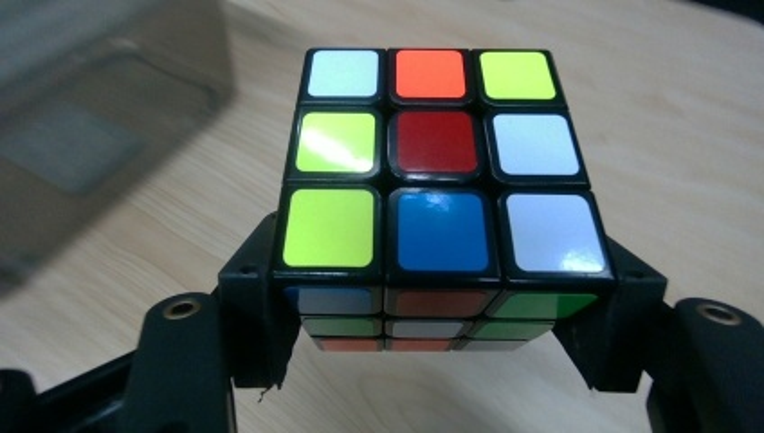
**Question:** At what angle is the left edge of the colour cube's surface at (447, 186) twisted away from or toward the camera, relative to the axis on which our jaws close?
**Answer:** Away by 1°

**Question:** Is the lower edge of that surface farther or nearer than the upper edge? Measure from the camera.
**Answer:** Nearer

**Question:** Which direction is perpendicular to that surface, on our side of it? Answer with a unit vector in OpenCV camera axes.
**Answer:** x=-0.01, y=-0.44, z=-0.90

